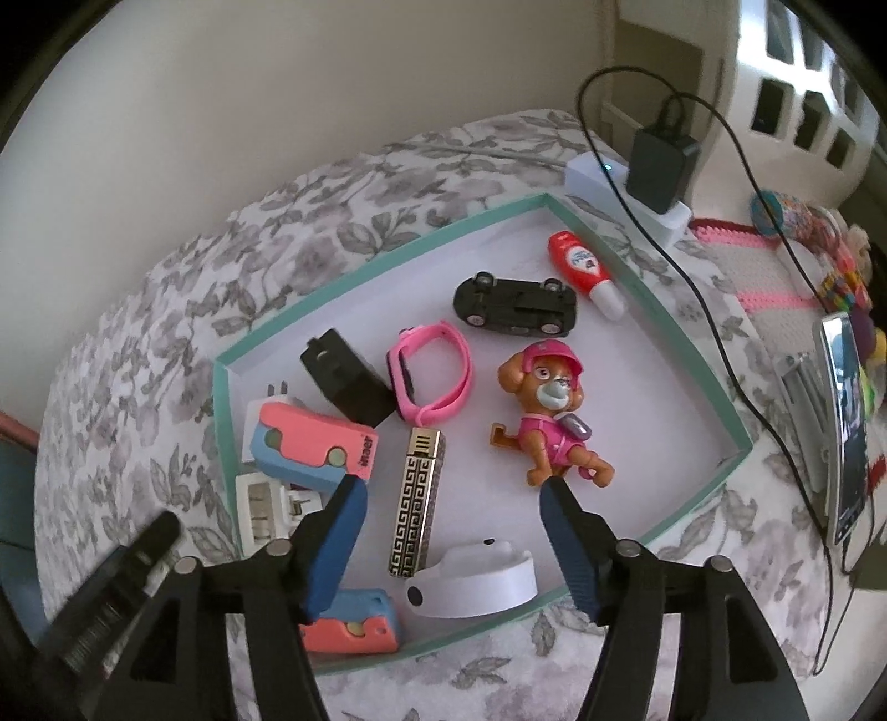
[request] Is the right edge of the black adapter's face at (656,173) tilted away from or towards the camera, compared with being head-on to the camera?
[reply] towards
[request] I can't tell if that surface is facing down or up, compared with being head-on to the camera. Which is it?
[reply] down
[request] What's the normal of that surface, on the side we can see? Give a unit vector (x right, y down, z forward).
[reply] x=-0.72, y=0.68, z=-0.16
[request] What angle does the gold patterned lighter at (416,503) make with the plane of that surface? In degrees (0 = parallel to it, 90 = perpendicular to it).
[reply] 54 degrees
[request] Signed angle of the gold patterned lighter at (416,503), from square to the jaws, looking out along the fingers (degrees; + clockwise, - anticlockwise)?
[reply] 12
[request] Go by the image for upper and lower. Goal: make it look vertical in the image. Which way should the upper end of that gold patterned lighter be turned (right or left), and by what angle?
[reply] turn it 11 degrees left
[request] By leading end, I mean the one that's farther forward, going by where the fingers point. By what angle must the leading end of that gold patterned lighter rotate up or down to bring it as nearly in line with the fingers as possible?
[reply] turn it 55 degrees down
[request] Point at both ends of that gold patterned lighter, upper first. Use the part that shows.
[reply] (431,428) and (402,577)
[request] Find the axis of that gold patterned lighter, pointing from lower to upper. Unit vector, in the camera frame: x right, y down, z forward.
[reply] x=0.19, y=-0.89, z=0.41
